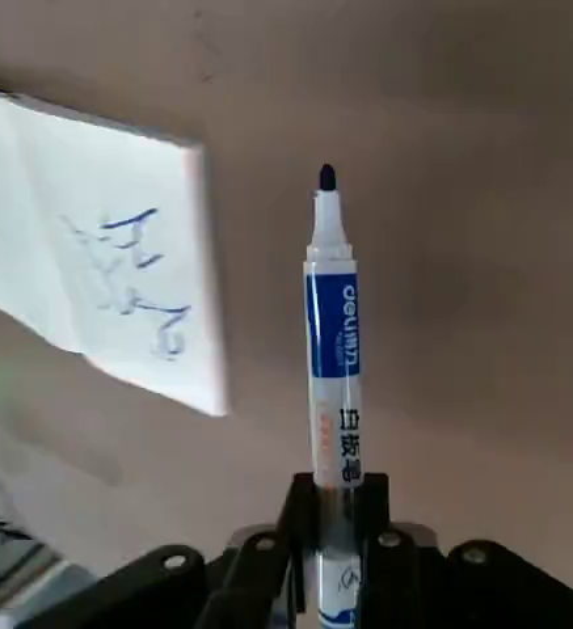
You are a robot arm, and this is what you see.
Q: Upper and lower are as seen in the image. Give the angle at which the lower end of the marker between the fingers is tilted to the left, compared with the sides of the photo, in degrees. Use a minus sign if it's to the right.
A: -2
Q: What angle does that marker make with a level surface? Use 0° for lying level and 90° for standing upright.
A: 26 degrees
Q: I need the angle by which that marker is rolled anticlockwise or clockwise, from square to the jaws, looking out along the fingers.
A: anticlockwise by 1 degree
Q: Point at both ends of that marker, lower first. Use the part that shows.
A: (x=340, y=627) and (x=327, y=164)
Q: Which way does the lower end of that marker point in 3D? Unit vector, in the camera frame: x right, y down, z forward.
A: [0.03, 1.00, 0.05]
